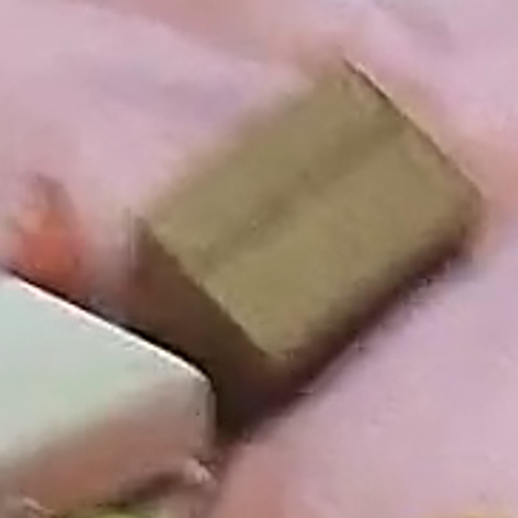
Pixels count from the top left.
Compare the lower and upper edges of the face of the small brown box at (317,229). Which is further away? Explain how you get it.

Normal (right, down, forward): x=0.06, y=-0.39, z=-0.92
Result: the upper edge

